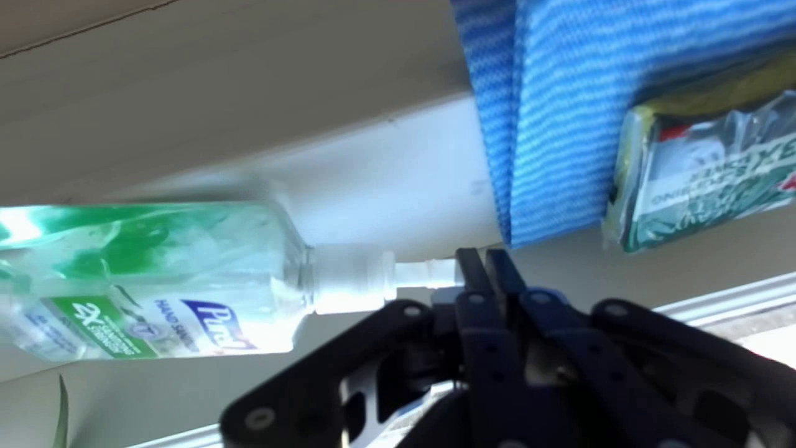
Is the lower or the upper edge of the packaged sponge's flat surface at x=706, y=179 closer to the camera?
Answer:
the upper edge
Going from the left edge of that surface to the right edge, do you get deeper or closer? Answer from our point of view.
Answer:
deeper
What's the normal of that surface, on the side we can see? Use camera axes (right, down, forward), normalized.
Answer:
(0.19, 0.71, -0.68)
